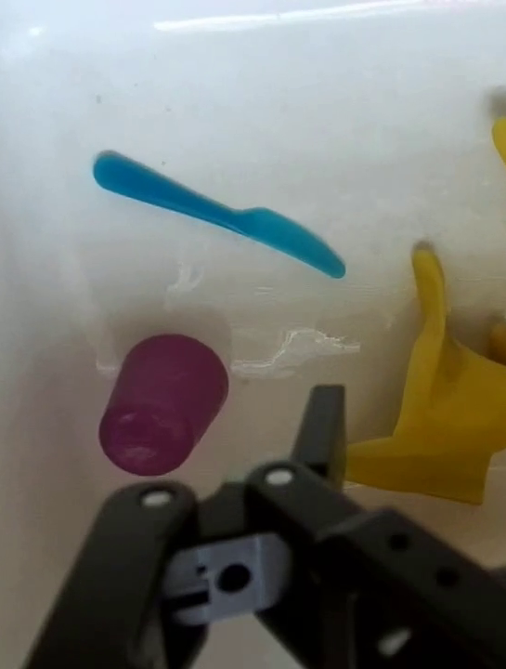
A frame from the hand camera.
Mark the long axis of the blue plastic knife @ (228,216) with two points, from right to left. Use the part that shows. (349,261) and (92,165)
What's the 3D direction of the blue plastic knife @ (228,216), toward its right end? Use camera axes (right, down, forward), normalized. [0.94, 0.33, 0.03]
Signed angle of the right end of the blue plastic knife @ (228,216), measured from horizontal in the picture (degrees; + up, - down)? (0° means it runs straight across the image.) -21
